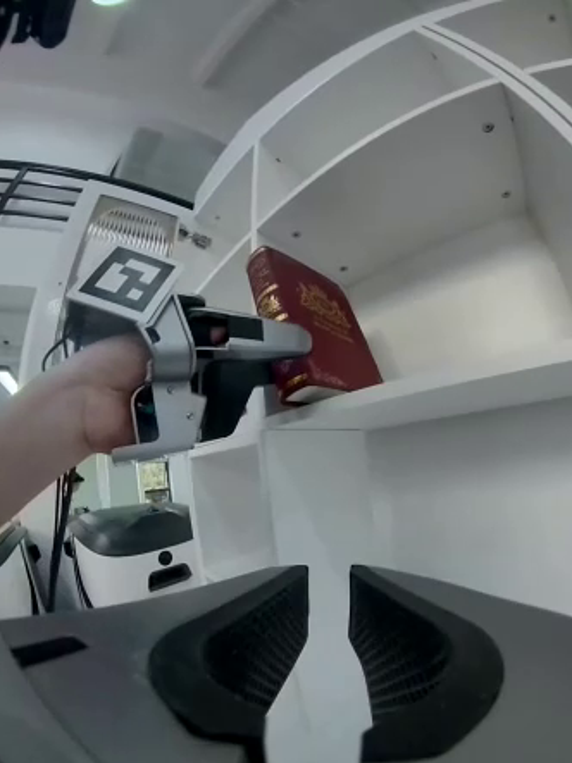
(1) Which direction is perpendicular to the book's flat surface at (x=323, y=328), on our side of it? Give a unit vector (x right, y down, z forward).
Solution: (0.57, -0.52, -0.64)
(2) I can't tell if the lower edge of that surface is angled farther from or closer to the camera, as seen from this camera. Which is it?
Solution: Closer to the camera.
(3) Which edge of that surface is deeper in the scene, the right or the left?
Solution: The right edge.
